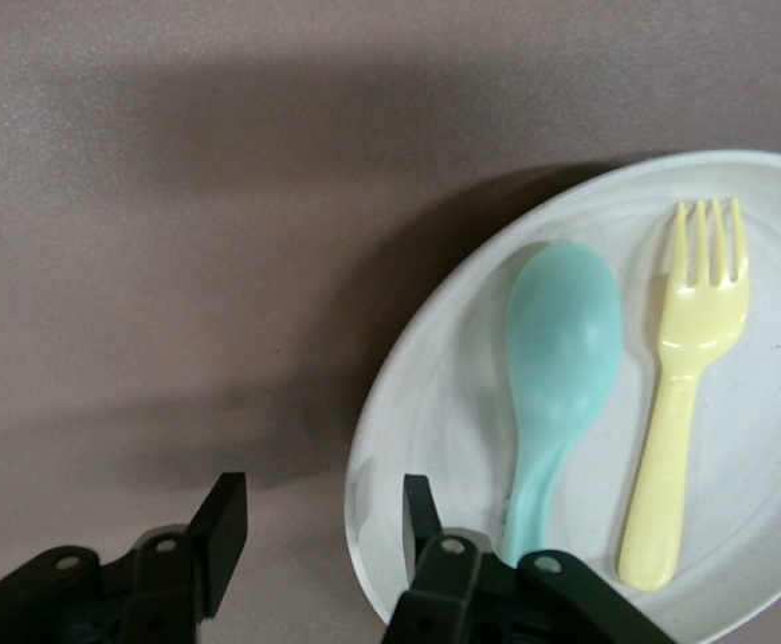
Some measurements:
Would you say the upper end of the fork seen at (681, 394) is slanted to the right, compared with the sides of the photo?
Yes
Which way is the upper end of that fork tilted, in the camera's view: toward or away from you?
Toward me
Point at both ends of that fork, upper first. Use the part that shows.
(726, 198) and (636, 588)
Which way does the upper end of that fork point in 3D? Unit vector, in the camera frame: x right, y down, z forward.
x=-0.04, y=-0.91, z=-0.40
